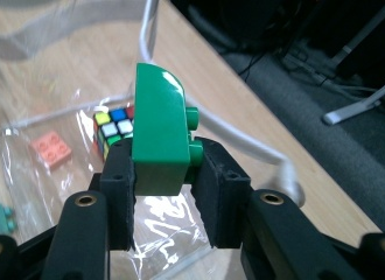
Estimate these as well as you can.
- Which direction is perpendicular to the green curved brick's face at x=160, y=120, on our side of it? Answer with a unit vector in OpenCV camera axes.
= (0.18, -0.51, -0.84)
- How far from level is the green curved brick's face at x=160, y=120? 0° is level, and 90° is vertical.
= 10°.
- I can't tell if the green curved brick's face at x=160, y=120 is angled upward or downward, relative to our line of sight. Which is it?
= Up.
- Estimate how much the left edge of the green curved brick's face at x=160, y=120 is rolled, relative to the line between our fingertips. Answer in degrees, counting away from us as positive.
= -1
